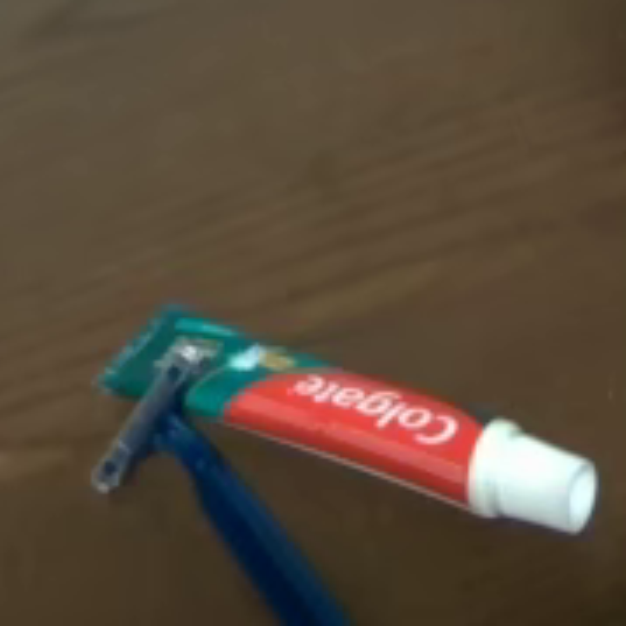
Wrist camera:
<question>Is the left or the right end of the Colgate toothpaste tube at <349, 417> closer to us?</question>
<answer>Right.</answer>
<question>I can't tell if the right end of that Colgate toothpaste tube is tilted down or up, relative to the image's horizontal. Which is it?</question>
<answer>Down.</answer>
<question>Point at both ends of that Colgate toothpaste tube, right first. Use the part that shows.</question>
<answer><593, 507> and <119, 331></answer>
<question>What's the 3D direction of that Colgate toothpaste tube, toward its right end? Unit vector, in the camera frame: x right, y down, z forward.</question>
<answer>[0.76, 0.22, -0.61]</answer>
